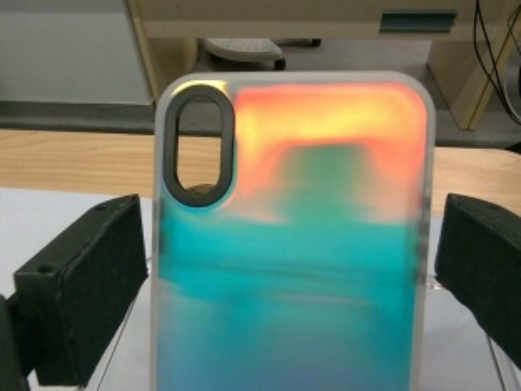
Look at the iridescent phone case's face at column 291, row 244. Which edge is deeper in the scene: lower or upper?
Lower
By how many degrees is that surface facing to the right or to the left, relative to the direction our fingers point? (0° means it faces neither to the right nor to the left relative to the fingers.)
2° left
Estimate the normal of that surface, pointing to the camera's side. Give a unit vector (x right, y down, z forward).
x=-0.03, y=0.19, z=-0.98
